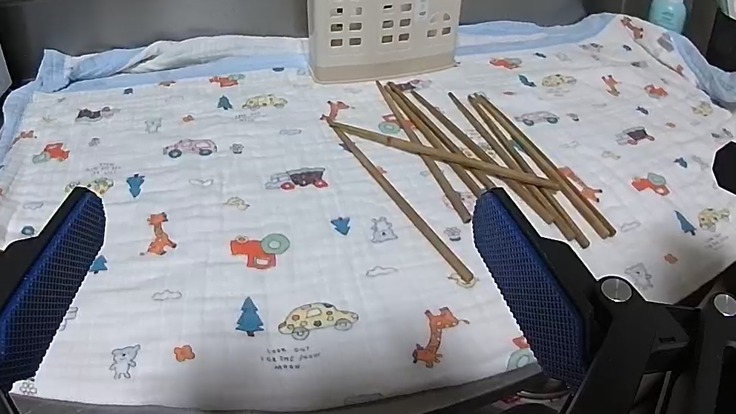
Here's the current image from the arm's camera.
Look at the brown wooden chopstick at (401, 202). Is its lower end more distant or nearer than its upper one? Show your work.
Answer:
Ends: lower (472, 281); upper (330, 122)
Axis, upper to lower (right, down, forward): (0.50, 0.63, -0.60)
Result: Nearer.
